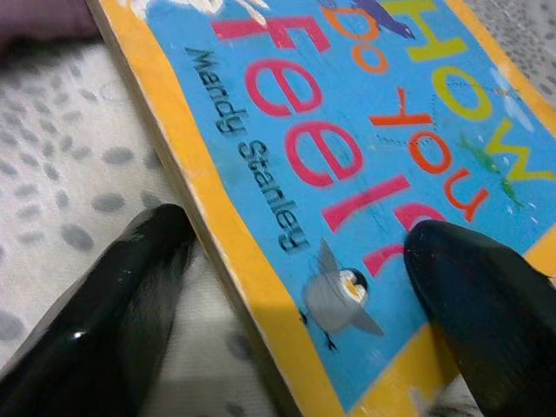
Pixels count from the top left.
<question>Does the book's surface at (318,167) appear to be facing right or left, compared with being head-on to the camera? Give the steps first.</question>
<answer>Normal (right, down, forward): (0.30, -0.40, -0.87)
Result: Right.</answer>
